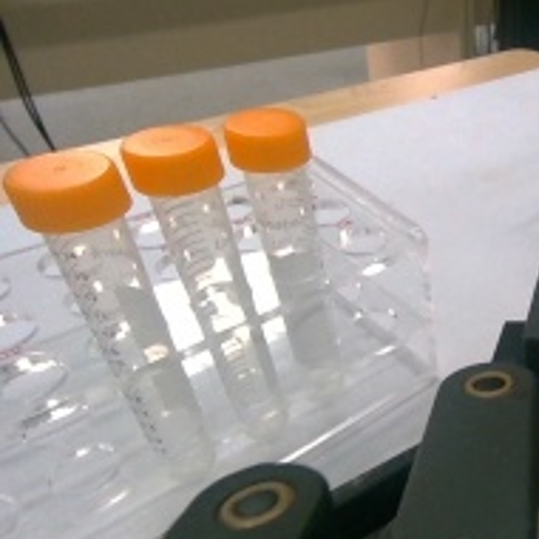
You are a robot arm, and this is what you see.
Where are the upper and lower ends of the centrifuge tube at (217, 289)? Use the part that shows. (160, 127) and (271, 439)
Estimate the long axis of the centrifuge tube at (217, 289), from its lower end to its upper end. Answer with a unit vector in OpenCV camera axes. (-0.20, -0.81, -0.55)
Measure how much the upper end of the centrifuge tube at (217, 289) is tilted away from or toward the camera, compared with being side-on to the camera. 36° toward the camera
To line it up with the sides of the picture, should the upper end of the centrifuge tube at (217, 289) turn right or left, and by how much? Turn it 20° right
